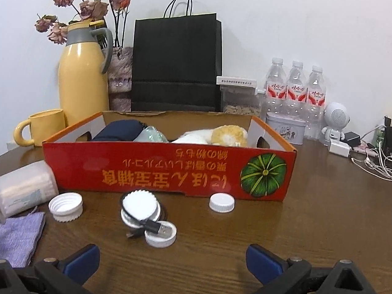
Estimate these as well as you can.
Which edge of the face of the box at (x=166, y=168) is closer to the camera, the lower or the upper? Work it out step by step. Normal (right, down, forward): (0.00, 0.36, -0.93)
Result: the upper edge
